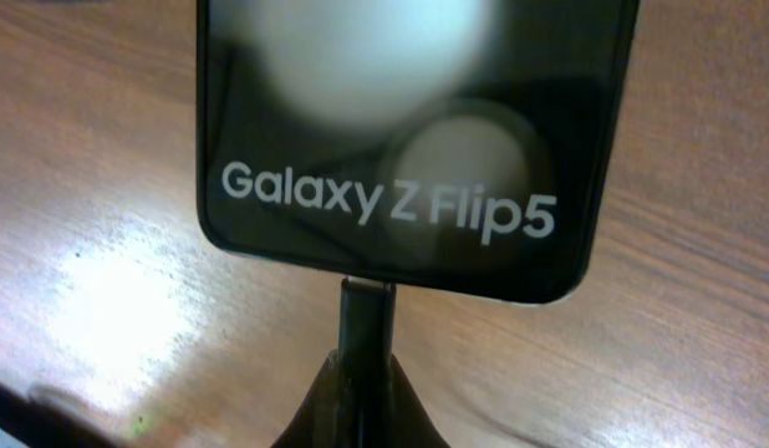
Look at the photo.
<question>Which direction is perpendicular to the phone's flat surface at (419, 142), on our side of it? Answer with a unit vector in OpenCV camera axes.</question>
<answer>x=-0.20, y=0.18, z=-0.96</answer>
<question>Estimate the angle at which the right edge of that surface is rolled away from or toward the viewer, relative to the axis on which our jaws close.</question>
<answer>13° toward.</answer>
